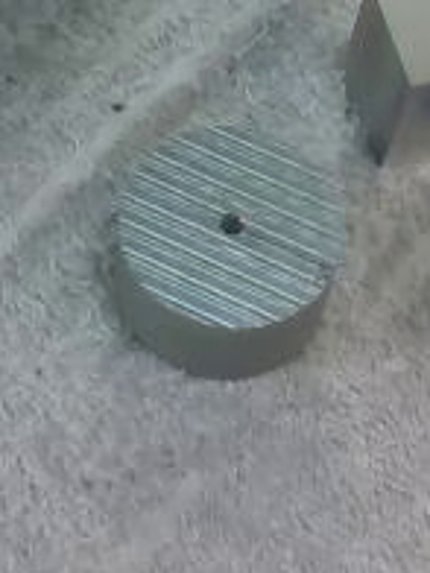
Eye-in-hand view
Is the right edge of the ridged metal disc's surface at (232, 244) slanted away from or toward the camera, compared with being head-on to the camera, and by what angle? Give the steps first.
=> Normal (right, down, forward): (0.08, -0.39, -0.92)
Result: 6 degrees away
